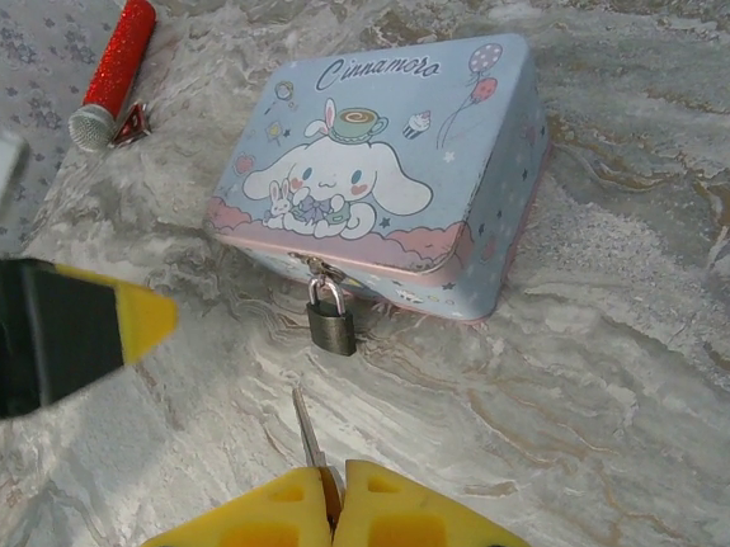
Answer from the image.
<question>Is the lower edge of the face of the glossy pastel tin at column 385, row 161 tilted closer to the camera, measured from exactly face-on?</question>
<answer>yes</answer>
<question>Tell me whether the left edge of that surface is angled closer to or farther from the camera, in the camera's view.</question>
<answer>farther</answer>
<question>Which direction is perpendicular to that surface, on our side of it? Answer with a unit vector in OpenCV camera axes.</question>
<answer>[-0.48, -0.39, -0.79]</answer>
